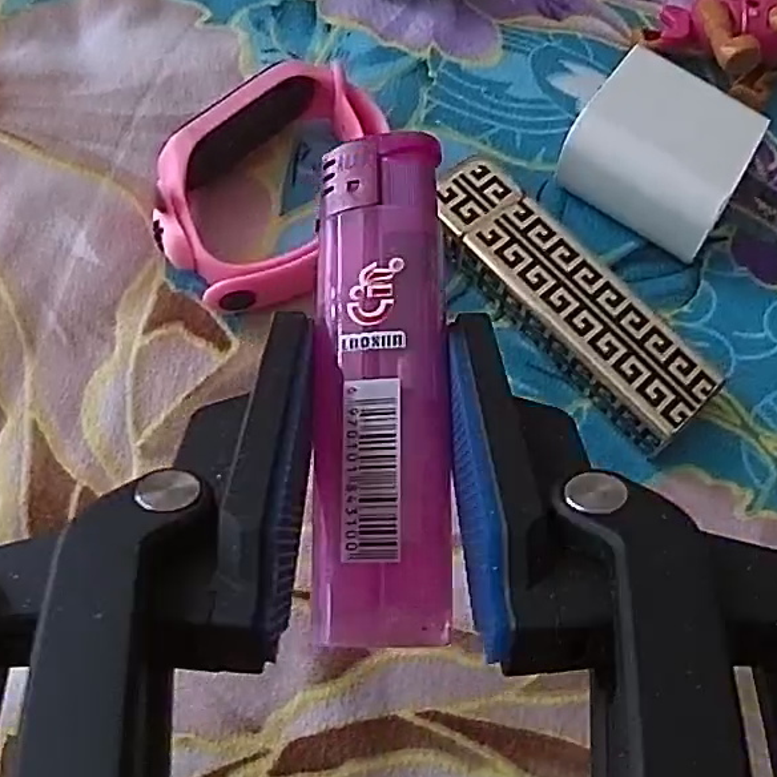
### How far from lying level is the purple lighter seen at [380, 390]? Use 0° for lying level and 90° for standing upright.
7°

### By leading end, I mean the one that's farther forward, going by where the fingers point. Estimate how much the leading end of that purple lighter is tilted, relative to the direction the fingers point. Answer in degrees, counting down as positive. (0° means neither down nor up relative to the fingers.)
-42

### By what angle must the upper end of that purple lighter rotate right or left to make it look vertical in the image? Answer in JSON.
{"turn": "right", "degrees": 2}

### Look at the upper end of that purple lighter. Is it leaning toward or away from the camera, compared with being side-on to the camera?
away

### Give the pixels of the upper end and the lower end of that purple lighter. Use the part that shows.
[371, 132] and [389, 645]

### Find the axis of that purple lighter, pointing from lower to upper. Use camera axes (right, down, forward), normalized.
(-0.04, -0.97, 0.24)

